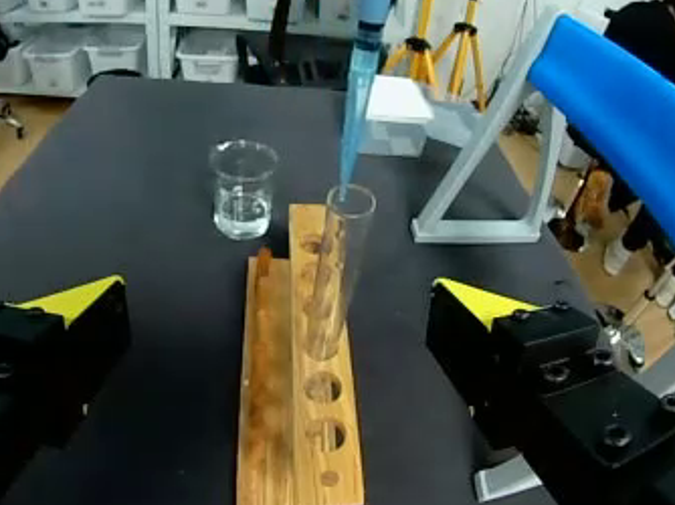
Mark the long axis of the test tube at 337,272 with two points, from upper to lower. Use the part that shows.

356,185 and 316,359

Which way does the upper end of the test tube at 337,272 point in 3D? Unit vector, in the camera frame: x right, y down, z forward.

[0.13, -0.66, -0.74]

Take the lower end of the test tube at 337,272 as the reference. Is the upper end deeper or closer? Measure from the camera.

closer

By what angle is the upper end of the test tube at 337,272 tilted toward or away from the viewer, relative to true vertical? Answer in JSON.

{"direction": "toward", "degrees": 2}

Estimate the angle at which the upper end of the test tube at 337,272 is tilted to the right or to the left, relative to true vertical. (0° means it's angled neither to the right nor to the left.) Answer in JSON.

{"direction": "left", "degrees": 1}

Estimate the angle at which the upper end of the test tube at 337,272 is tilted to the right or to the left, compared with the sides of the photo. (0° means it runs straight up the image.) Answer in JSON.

{"direction": "right", "degrees": 13}

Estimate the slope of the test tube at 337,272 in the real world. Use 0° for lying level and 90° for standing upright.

88°

